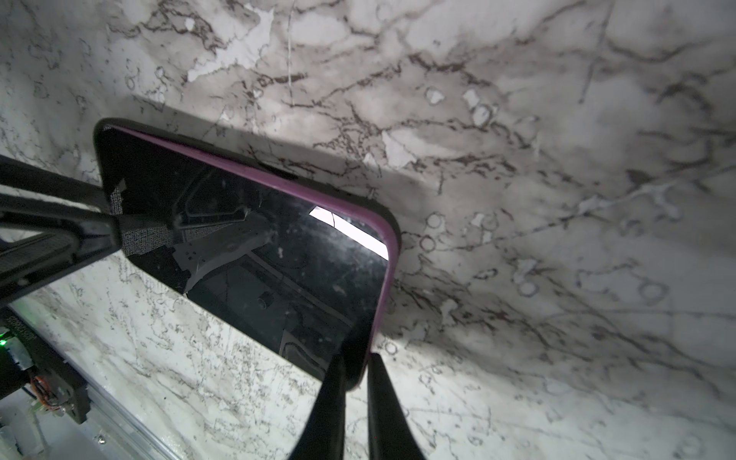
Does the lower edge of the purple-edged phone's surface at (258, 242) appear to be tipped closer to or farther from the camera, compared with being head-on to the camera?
farther
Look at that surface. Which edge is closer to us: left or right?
right
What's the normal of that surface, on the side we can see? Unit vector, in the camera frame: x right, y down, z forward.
x=-0.34, y=0.33, z=-0.88
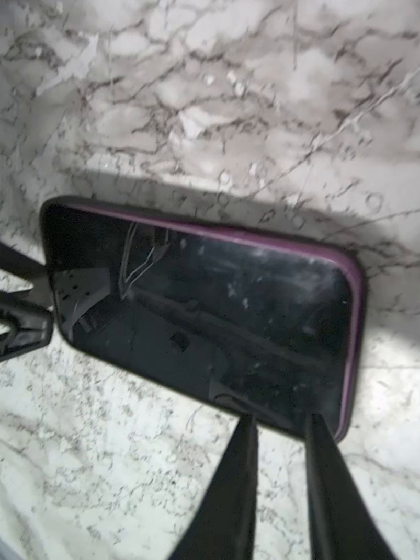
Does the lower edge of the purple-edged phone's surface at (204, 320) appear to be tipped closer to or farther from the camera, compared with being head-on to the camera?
farther
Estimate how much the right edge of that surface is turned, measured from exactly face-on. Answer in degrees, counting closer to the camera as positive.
37
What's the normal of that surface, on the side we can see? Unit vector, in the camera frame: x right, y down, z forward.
x=-0.55, y=0.29, z=-0.78
